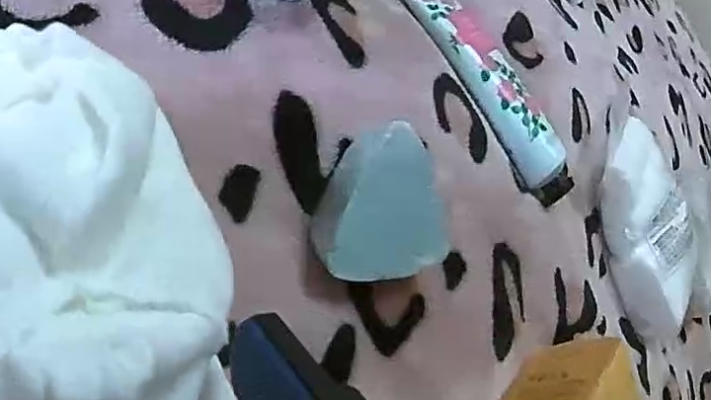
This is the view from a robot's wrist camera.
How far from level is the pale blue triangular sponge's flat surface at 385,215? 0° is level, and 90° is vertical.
27 deg.
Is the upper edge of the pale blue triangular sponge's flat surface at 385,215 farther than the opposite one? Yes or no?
No.
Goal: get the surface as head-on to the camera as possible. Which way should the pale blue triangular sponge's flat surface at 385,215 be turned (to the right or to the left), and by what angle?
Turn it 37 deg left.
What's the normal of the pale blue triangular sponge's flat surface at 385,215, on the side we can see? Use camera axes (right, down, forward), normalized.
x=0.56, y=0.12, z=-0.82
